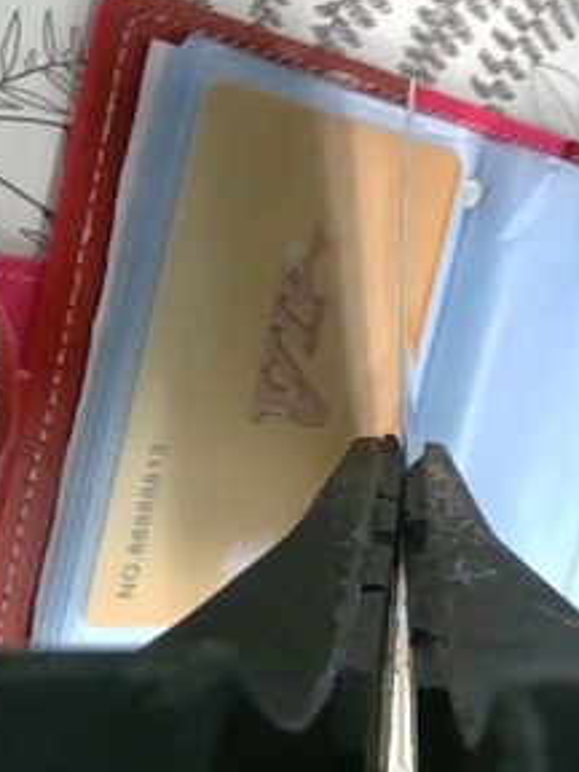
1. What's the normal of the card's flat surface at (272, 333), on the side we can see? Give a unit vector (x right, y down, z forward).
[0.56, 0.25, -0.79]
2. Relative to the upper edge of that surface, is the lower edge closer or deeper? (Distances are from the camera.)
deeper
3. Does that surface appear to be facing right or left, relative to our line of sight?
right
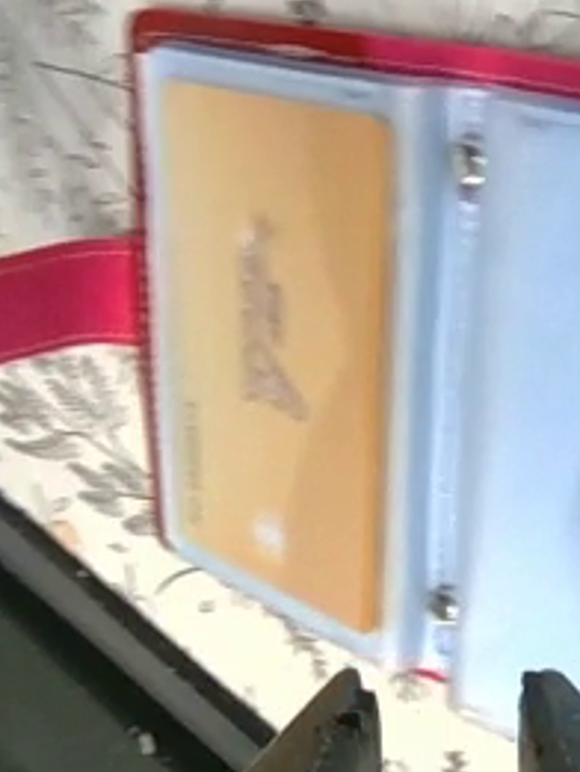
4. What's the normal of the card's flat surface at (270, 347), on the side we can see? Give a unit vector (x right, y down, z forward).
[-0.73, 0.22, -0.65]
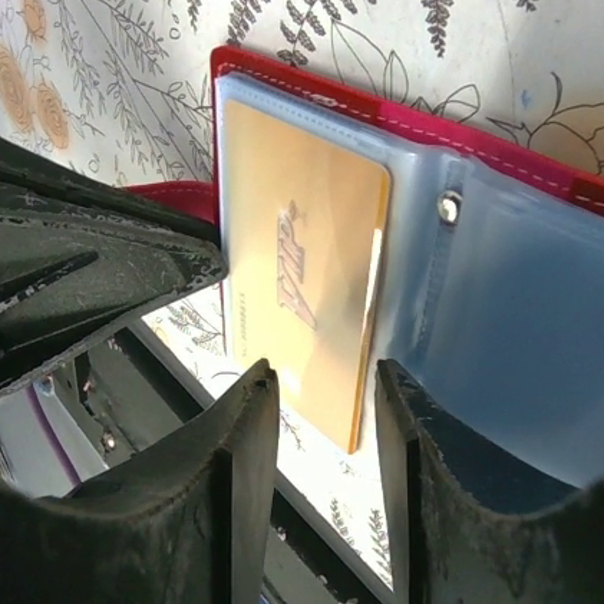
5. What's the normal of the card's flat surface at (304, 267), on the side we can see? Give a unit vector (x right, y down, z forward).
[-0.73, 0.37, -0.57]
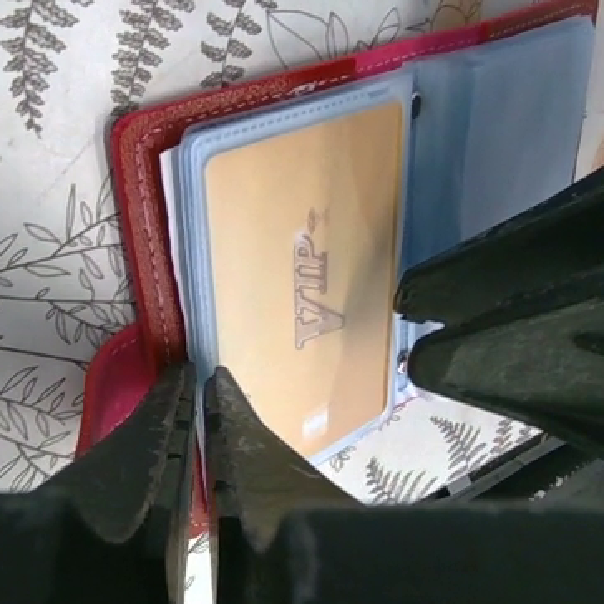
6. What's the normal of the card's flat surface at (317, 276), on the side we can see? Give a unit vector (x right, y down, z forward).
[0.69, 0.31, -0.66]
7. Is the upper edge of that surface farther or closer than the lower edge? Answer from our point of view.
closer
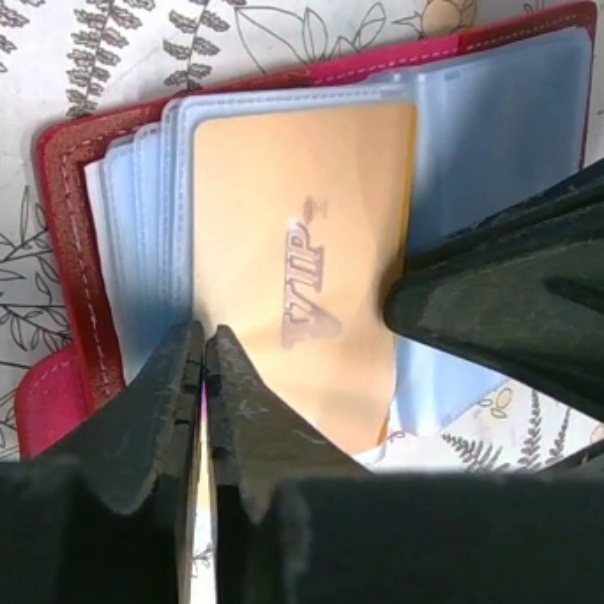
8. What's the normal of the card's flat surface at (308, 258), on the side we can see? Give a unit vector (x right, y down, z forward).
[0.60, 0.34, -0.72]
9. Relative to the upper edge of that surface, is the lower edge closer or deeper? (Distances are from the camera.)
deeper
